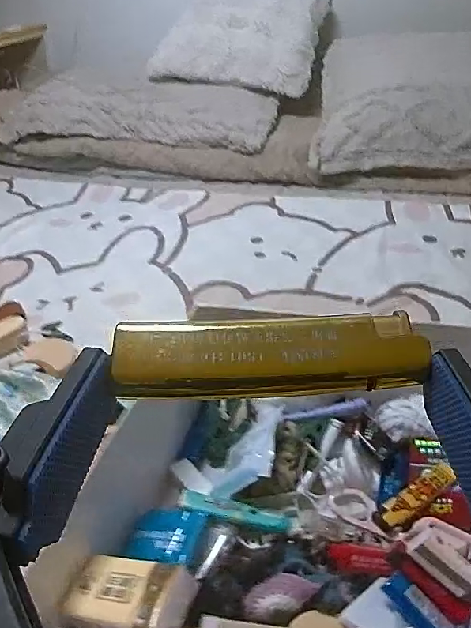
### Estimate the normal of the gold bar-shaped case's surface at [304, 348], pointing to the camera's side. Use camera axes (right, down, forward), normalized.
x=-0.08, y=-0.43, z=-0.90

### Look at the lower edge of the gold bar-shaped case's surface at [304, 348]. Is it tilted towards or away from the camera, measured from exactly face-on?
Towards

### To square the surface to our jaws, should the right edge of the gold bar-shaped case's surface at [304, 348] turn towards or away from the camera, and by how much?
Turn it 1° away from the camera

